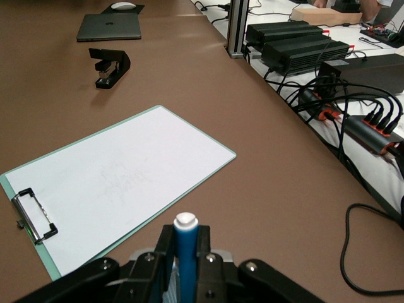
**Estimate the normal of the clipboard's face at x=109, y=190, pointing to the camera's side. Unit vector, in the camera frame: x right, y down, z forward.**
x=0.04, y=-0.75, z=-0.66

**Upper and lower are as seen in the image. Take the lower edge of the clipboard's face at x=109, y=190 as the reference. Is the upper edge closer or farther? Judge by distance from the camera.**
Farther.

